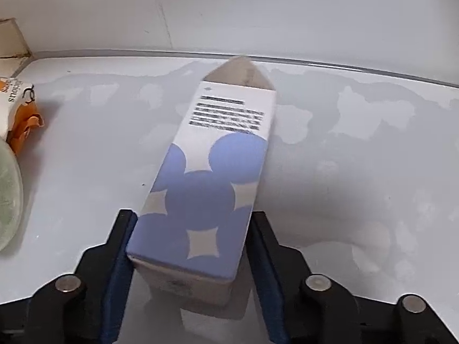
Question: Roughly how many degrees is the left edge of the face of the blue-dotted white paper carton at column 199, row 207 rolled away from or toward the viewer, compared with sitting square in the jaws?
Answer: 4° away from the viewer

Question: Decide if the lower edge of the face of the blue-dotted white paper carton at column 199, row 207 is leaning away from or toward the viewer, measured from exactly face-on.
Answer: toward the viewer

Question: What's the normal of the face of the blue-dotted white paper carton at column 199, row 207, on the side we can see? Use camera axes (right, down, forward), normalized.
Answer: [0.04, -0.55, -0.83]

